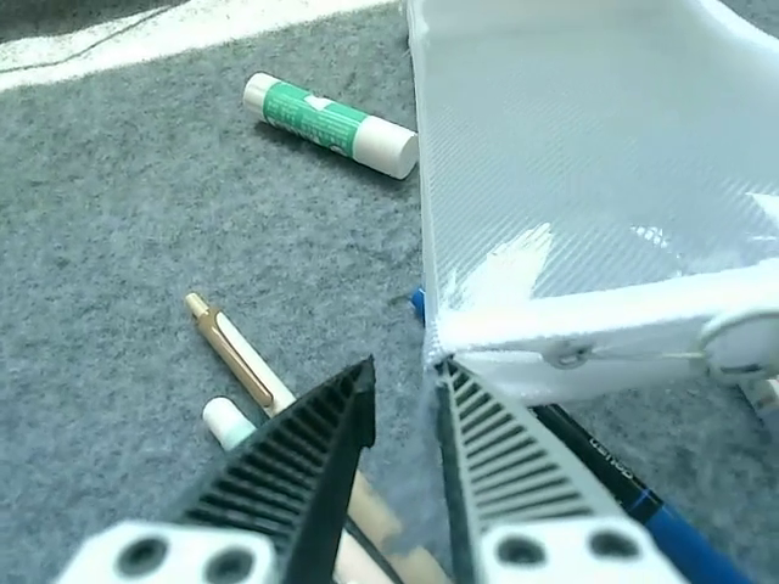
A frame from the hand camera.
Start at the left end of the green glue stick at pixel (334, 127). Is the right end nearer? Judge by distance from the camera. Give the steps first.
Ends: right (417, 160); left (244, 91)
Axis, left to right (right, down, forward): x=0.84, y=0.42, z=-0.34
Result: Yes.
